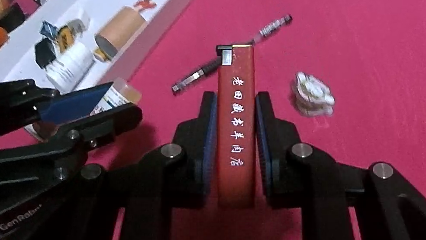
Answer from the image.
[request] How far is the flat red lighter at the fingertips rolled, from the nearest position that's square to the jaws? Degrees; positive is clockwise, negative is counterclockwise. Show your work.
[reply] Ends: upper (237, 43); lower (236, 208)
Axis, lower to upper (right, down, forward): x=0.03, y=-1.00, z=0.07
Fingers: x=0.07, y=-0.57, z=0.82
Result: 0
